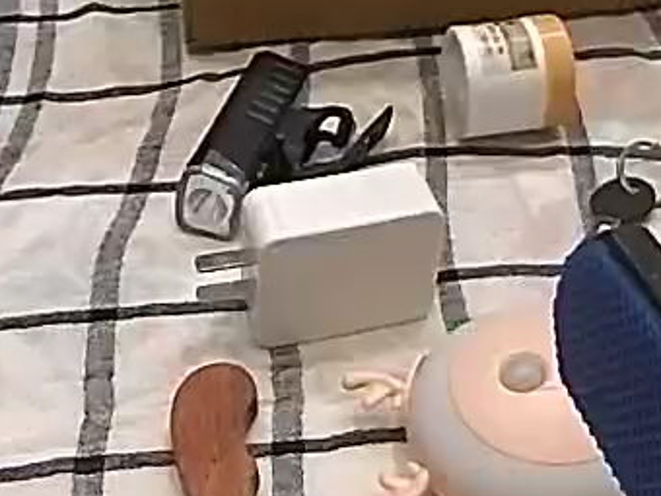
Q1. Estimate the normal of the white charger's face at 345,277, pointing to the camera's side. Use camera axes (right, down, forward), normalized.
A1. (0.27, 0.65, -0.71)

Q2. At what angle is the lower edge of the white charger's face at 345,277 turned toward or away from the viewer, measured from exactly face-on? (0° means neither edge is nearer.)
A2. 44° away from the viewer

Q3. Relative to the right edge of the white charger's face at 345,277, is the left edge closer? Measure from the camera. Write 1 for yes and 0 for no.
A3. 1

